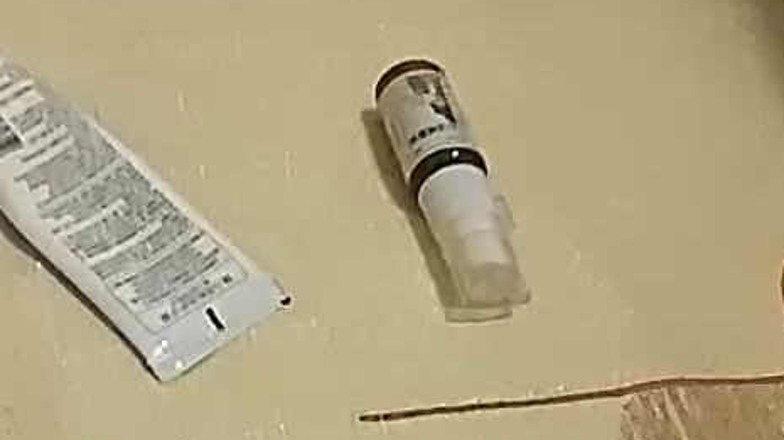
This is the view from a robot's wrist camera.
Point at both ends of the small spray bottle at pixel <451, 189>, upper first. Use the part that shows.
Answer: <398, 62> and <502, 317>
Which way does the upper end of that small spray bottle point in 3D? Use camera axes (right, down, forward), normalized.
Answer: [-0.28, -0.78, 0.56]
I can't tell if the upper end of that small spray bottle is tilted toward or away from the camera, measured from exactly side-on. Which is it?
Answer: away from the camera
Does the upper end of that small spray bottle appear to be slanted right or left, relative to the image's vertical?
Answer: left
